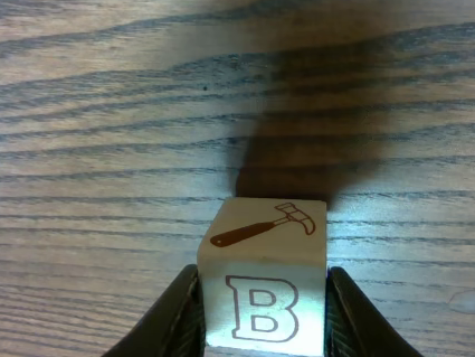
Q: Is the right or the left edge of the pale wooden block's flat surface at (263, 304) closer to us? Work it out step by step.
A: Normal (right, down, forward): (-0.19, 0.37, -0.91)
Result: The right edge
